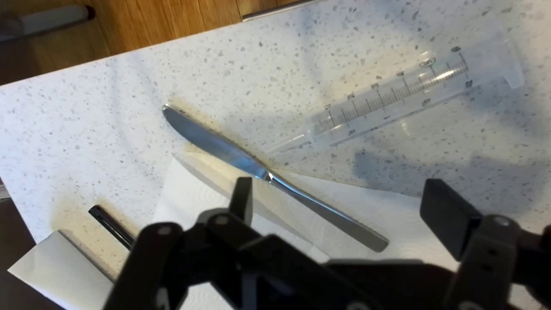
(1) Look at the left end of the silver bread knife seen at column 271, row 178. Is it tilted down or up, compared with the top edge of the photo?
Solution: Up.
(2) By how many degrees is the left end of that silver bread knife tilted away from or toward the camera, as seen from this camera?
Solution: 4° toward.
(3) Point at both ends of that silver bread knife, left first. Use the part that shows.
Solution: column 159, row 111 and column 386, row 247
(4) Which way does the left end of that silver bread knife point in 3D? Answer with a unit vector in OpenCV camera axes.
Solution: x=-0.86, y=-0.52, z=-0.02
